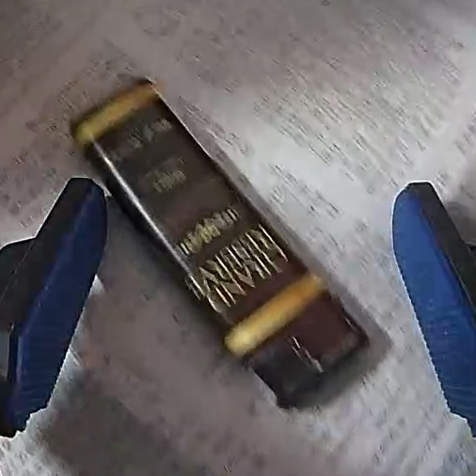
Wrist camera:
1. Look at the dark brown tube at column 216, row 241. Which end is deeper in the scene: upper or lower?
upper
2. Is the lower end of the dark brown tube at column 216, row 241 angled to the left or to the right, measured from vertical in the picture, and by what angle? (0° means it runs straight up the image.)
38 deg right
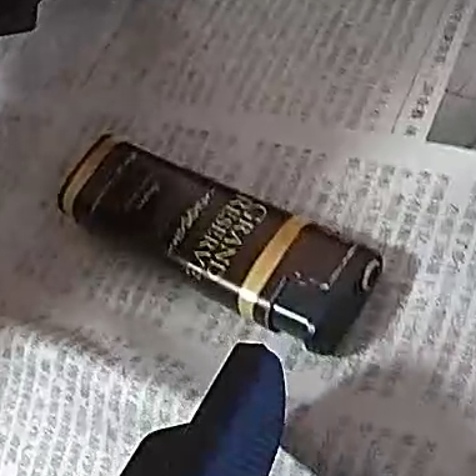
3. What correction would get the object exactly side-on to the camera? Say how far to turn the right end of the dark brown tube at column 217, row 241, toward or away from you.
turn it 37 deg away from me
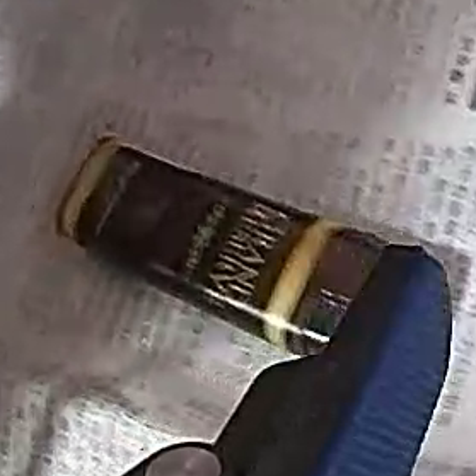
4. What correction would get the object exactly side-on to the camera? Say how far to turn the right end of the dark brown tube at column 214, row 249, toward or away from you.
turn it 42 deg away from me
